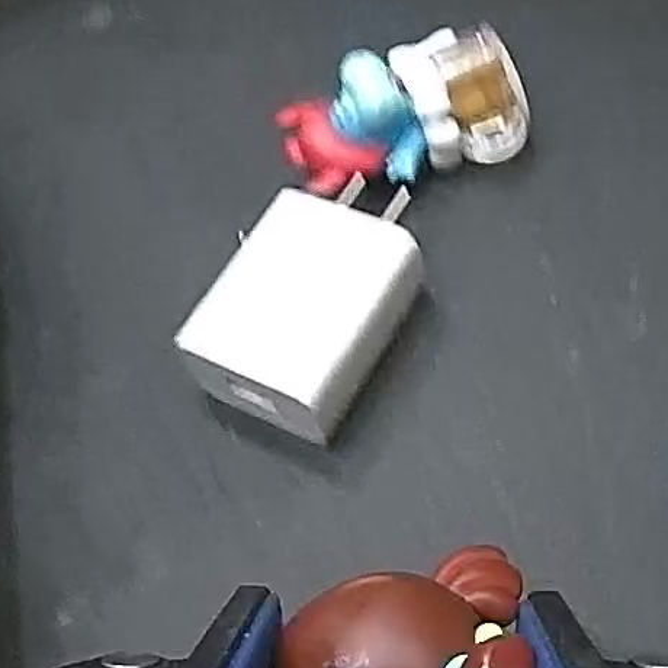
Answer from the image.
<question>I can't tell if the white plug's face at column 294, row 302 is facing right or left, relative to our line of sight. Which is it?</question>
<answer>left</answer>
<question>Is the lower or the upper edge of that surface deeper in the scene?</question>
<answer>upper</answer>
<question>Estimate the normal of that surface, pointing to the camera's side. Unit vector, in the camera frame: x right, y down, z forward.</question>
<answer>x=-0.20, y=-0.51, z=-0.84</answer>
